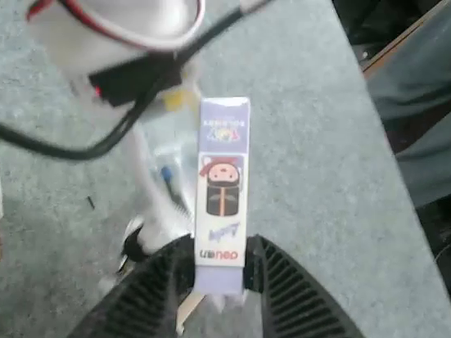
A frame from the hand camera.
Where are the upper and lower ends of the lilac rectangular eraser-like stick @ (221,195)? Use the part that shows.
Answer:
(225,96) and (218,294)
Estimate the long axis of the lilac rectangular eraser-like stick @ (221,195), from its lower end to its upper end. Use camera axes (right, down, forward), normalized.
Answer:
x=0.04, y=-1.00, z=0.04
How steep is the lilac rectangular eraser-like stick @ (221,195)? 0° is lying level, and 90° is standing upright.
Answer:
21 degrees
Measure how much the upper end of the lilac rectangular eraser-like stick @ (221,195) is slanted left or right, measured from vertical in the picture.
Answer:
2 degrees right
